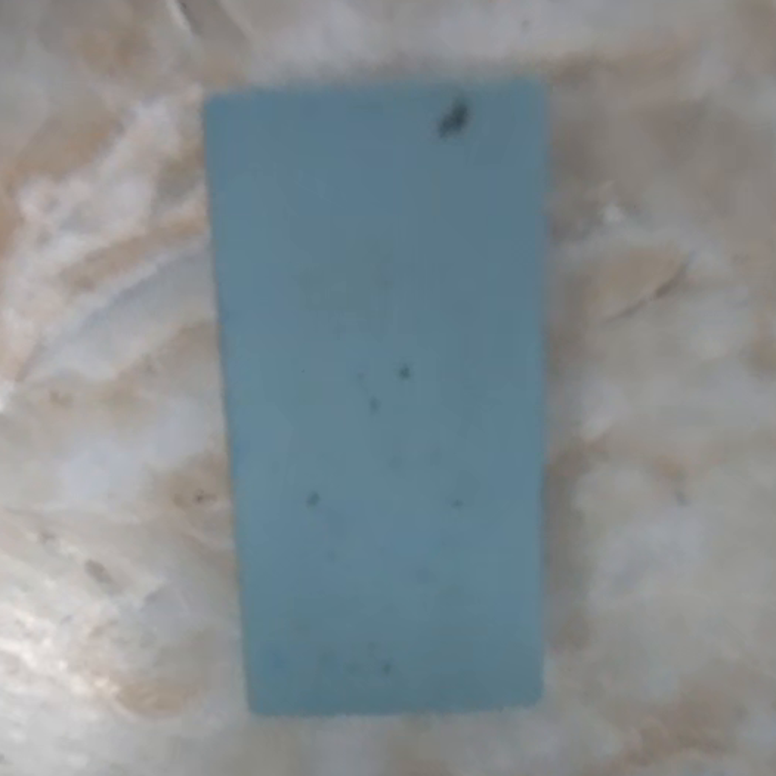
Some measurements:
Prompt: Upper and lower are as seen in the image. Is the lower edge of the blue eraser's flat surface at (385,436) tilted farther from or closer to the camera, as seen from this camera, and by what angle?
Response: farther by 7 degrees

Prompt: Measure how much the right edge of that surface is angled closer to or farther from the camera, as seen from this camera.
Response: 0 degrees

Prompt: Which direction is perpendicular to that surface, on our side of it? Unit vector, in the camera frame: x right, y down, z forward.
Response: (0.00, 0.08, -1.00)

